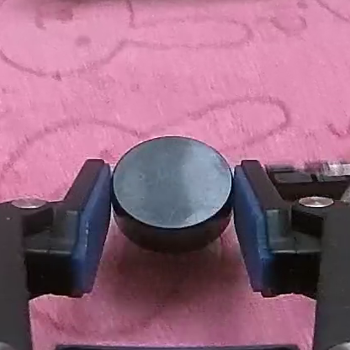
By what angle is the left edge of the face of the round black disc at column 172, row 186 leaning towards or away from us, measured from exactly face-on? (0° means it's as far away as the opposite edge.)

Towards by 1°

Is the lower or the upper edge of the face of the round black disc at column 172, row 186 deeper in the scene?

Upper

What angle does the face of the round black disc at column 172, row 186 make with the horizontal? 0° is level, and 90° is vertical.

8°

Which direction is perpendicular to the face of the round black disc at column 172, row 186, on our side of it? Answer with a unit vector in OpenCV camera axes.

x=0.02, y=-0.55, z=-0.83

